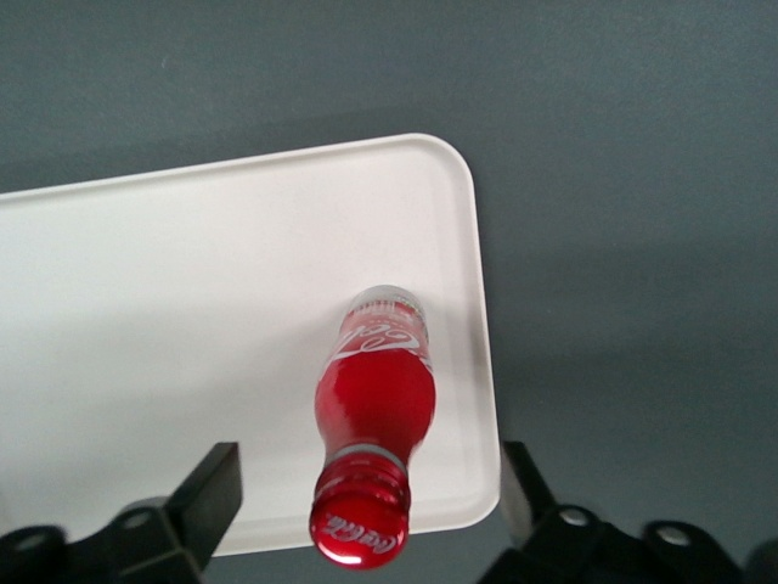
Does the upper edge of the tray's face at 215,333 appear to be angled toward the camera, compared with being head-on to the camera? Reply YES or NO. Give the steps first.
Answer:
Normal (right, down, forward): [0.00, 0.21, -0.98]
Result: YES
